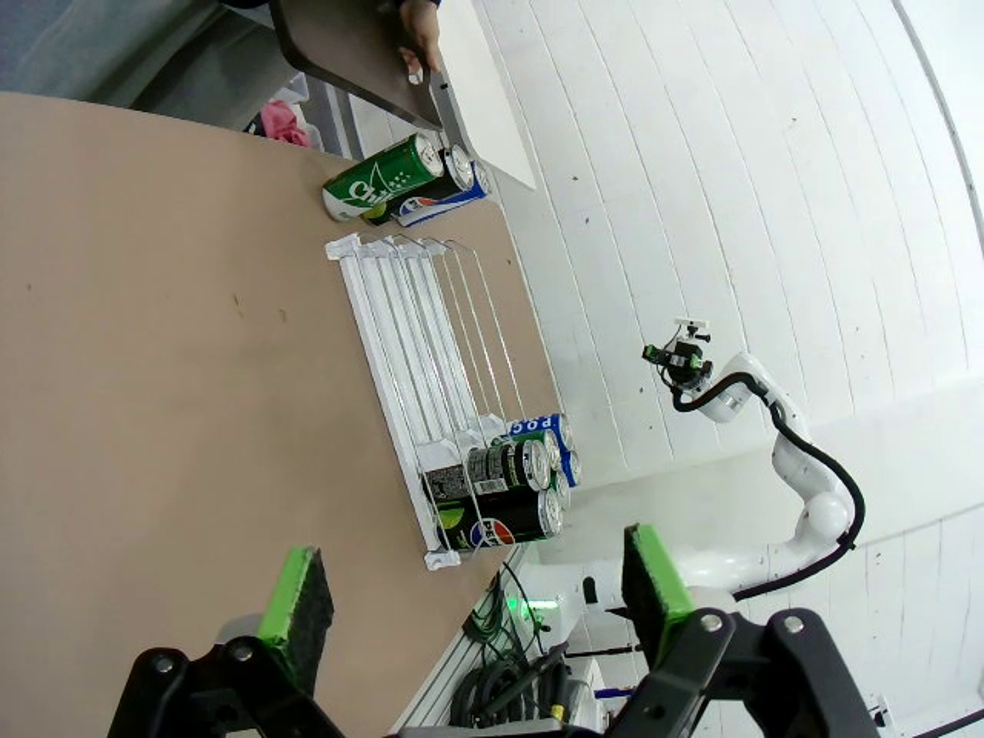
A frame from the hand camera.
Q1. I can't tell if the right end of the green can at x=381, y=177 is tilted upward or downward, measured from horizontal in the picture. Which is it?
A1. upward

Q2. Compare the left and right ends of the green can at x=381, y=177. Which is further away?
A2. the left end

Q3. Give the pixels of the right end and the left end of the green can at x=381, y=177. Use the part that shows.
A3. x=436, y=150 and x=325, y=206

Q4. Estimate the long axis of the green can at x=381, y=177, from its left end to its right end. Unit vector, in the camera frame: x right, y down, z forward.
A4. x=0.87, y=-0.22, z=-0.44

